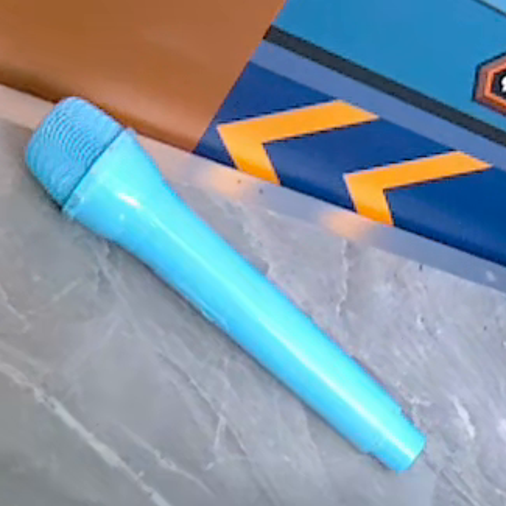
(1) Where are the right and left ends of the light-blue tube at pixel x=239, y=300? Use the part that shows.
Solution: x=417, y=457 and x=40, y=126
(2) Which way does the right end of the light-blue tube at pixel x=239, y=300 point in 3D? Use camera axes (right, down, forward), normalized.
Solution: [0.76, 0.64, 0.10]
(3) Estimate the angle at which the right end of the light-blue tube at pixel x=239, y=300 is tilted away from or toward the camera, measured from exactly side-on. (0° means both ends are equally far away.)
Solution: Away by 7°.
